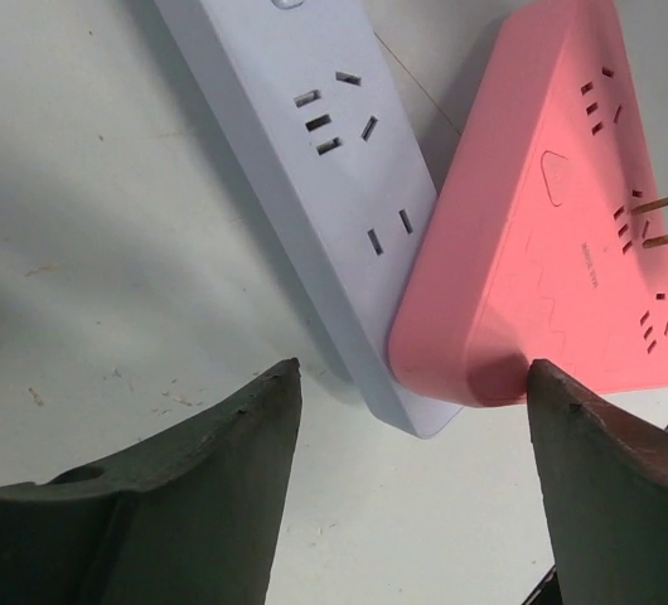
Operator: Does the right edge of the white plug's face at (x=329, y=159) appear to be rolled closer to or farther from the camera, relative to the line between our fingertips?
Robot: Farther.
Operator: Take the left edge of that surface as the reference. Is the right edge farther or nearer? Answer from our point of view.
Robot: Farther.
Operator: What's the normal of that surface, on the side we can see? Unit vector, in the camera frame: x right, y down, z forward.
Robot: x=0.53, y=0.07, z=-0.84
